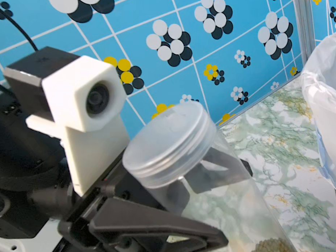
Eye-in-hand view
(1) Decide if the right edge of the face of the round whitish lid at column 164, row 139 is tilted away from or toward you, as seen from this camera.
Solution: Toward me.
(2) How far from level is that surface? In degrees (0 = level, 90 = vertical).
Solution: 11 deg.
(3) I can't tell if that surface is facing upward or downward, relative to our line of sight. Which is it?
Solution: Upward.
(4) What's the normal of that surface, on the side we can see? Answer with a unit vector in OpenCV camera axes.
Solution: [-0.56, -0.75, -0.36]
